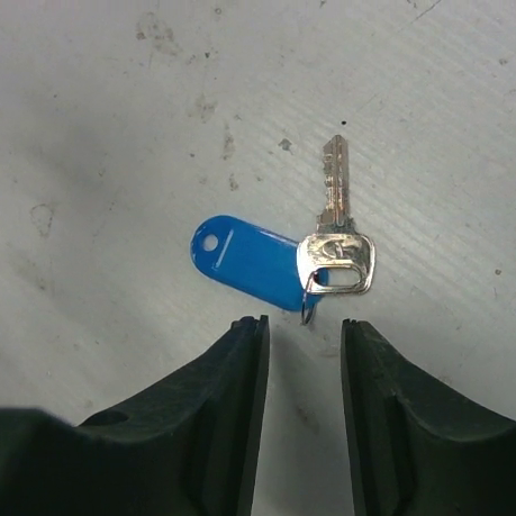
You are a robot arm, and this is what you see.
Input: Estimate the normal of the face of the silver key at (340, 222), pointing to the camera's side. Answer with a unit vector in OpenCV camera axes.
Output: (-0.16, -0.14, -0.98)
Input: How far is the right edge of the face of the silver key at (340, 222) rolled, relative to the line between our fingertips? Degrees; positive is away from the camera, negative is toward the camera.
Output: -3
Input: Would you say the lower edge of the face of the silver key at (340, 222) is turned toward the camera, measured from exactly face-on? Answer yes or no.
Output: yes
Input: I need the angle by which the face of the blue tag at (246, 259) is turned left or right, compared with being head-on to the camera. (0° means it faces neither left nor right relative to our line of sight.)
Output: 18° left
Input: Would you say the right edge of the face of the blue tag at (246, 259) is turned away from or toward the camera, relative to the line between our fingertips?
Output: toward the camera
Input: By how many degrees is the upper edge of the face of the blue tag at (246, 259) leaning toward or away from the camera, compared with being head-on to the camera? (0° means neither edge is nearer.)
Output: 8° away from the camera
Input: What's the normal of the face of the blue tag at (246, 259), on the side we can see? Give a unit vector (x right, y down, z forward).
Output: (-0.29, -0.14, -0.95)
